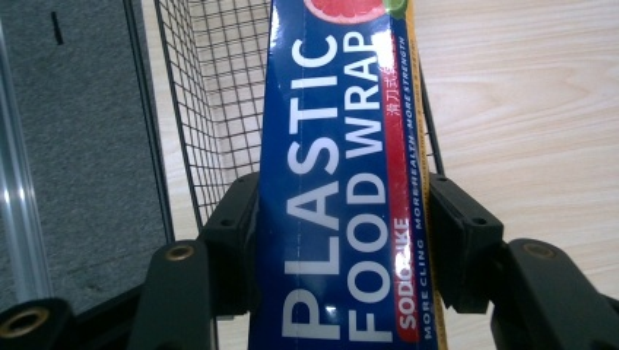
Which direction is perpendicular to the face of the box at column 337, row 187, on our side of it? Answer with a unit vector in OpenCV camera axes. [-0.12, -0.28, -0.95]
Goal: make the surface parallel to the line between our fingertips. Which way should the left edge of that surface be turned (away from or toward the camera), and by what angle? turn it 7° toward the camera
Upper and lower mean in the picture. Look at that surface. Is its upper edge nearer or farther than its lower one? farther
